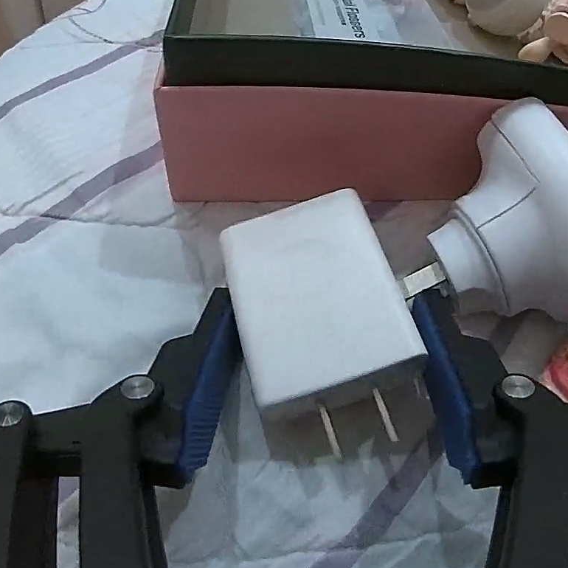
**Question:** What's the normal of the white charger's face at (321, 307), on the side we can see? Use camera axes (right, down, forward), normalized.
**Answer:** x=-0.15, y=-0.41, z=-0.90

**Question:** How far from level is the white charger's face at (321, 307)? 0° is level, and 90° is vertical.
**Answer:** 14 degrees

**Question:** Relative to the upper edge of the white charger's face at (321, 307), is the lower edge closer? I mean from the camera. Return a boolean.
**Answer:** true

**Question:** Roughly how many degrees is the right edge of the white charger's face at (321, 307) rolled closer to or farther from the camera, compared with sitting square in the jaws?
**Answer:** 5 degrees closer

